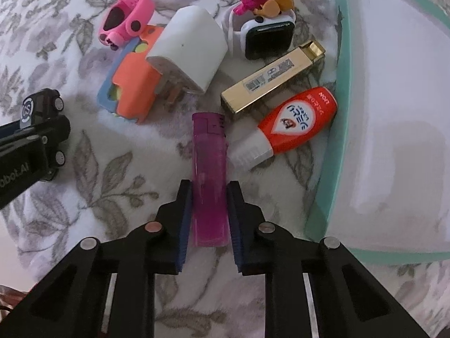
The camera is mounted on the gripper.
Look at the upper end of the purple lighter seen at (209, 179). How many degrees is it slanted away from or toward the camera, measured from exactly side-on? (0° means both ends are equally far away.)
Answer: 2 degrees away from the camera
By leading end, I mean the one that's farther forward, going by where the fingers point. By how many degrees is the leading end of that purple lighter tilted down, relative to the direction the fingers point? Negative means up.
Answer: -60
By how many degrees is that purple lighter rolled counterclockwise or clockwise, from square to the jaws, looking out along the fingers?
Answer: 1 degree counterclockwise
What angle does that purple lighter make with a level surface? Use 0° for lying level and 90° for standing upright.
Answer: 2 degrees
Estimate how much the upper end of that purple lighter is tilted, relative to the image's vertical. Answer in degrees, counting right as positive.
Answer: -1
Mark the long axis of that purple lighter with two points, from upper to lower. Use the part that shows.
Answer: (208, 112) and (210, 246)
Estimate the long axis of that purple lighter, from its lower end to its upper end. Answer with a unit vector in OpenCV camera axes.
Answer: x=-0.03, y=-1.00, z=0.08
